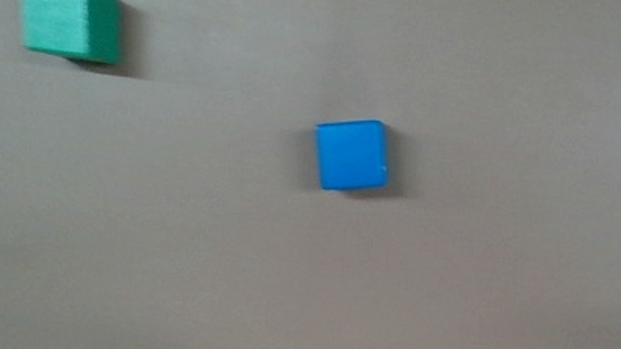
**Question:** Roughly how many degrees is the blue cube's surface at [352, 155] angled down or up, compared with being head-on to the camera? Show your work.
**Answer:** Normal (right, down, forward): (-0.21, 0.03, -0.98)
Result: 0 degrees

